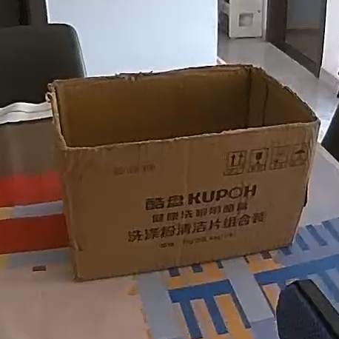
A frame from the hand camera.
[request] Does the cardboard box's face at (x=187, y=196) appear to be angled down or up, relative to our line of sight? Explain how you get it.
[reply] Normal (right, down, forward): [0.25, 0.55, -0.80]
Result: down
